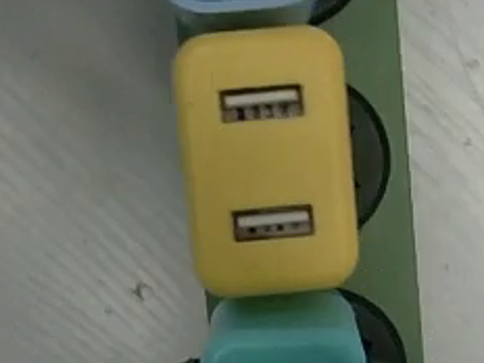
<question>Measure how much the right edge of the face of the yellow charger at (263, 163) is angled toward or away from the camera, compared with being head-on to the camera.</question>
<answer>3° away from the camera.</answer>
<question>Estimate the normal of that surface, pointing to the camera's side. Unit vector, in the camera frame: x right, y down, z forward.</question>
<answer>x=0.03, y=0.01, z=-1.00</answer>
